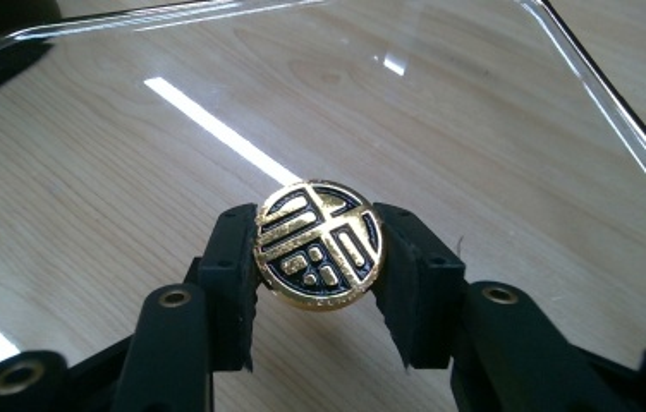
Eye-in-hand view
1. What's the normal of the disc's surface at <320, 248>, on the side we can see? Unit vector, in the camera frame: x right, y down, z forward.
(0.00, -0.50, -0.86)
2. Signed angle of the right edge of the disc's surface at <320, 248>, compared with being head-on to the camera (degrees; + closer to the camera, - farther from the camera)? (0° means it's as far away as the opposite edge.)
1
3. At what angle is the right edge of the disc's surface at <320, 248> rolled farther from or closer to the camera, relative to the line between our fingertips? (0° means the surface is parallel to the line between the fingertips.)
6 degrees closer to the camera.
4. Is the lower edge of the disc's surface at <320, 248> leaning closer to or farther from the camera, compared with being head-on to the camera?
Closer to the camera.
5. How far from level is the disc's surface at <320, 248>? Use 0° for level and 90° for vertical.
6 degrees.
